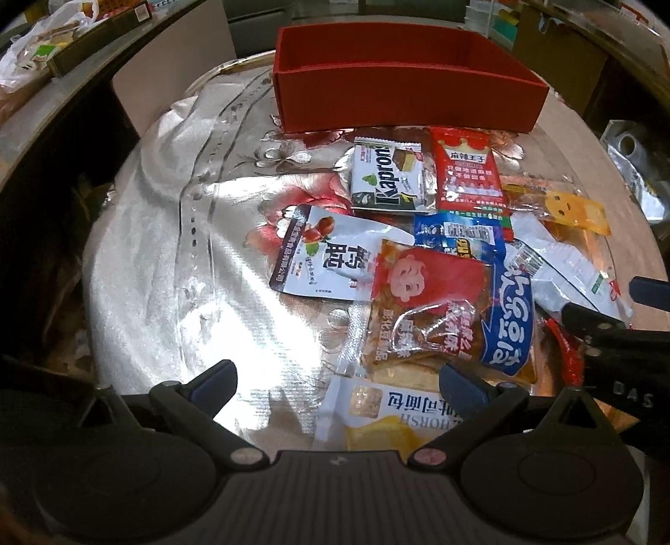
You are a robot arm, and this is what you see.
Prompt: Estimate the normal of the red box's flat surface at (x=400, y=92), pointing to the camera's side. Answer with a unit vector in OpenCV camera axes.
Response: (0.11, 0.86, -0.49)

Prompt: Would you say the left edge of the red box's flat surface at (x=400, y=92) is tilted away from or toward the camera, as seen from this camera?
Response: Toward the camera.

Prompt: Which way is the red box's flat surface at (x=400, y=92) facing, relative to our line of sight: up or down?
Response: Down.

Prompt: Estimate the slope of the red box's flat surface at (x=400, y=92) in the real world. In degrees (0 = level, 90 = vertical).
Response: 87 degrees.

